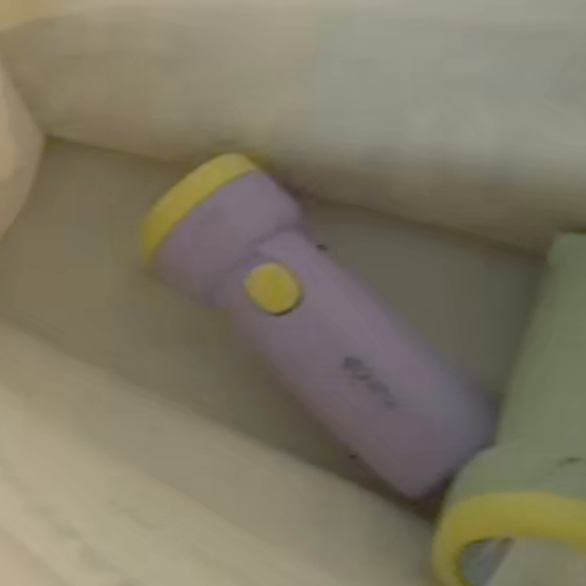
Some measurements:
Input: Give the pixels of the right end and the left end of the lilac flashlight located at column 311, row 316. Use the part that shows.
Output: column 470, row 467 and column 173, row 186
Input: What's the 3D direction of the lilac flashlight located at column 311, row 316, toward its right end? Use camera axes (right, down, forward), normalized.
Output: x=0.67, y=0.73, z=-0.18
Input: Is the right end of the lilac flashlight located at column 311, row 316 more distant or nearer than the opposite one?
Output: nearer
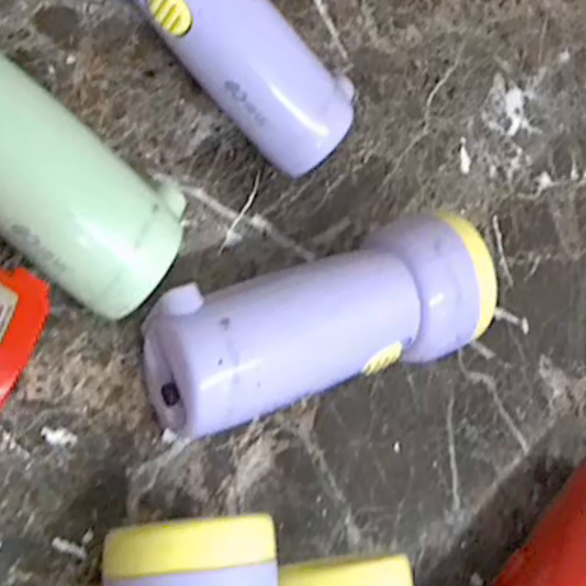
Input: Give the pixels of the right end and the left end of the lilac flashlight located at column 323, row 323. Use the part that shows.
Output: column 492, row 260 and column 147, row 389
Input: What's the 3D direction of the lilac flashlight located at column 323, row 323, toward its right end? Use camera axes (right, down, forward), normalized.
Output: x=0.81, y=-0.24, z=0.53
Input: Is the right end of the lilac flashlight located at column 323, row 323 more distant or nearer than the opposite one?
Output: more distant
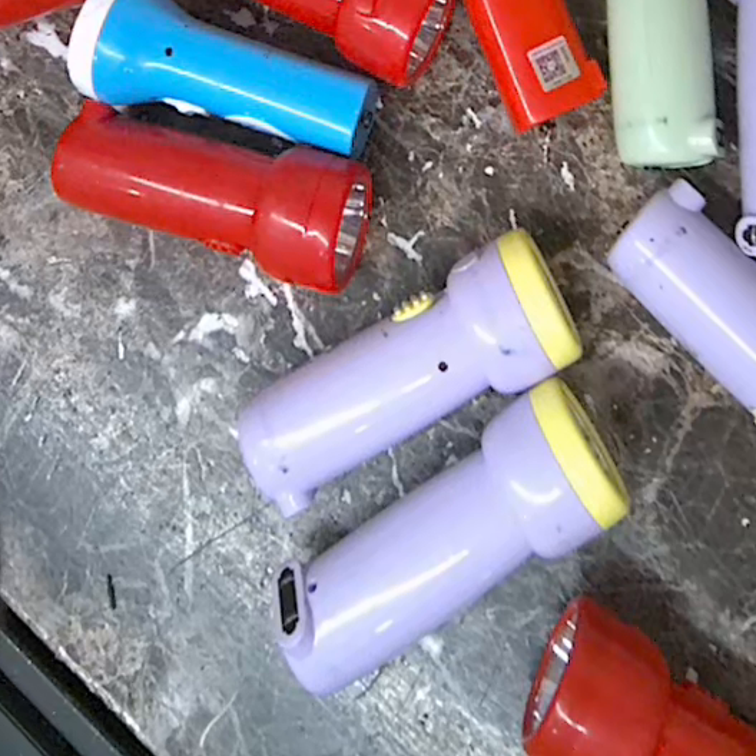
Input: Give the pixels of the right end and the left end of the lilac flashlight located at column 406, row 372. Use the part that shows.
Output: column 557, row 282 and column 247, row 468
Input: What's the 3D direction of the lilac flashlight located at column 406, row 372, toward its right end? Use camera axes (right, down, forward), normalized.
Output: x=0.85, y=-0.44, z=-0.28
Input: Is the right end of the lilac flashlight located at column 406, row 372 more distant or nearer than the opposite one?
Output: nearer
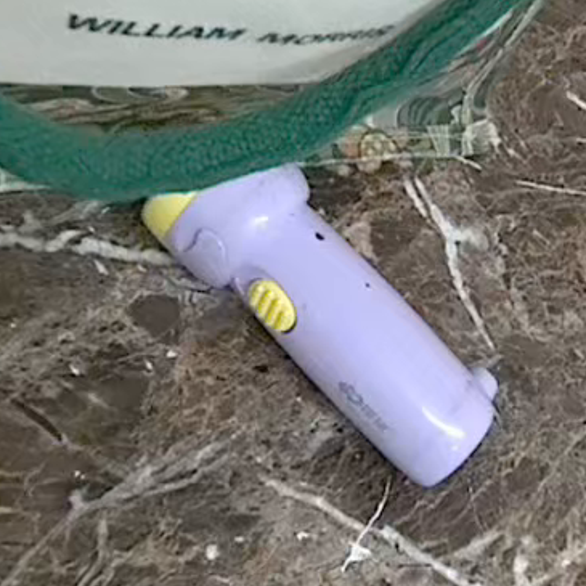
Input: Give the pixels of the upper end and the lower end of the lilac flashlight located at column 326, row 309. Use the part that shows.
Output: column 181, row 162 and column 469, row 454
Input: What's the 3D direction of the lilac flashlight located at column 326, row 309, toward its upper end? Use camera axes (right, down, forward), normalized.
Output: x=-0.72, y=-0.69, z=-0.04
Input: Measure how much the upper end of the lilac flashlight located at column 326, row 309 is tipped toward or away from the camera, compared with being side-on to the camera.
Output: toward the camera by 4 degrees
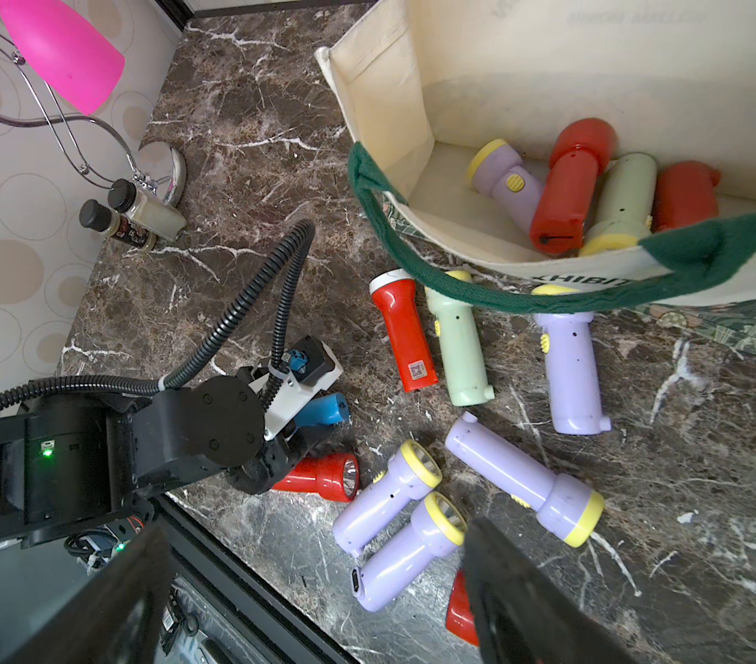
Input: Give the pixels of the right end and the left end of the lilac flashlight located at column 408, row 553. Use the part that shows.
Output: column 455, row 507 and column 359, row 601
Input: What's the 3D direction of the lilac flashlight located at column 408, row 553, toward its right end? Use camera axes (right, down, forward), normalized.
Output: x=0.65, y=-0.75, z=-0.14
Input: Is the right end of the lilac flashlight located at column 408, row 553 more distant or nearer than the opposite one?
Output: nearer
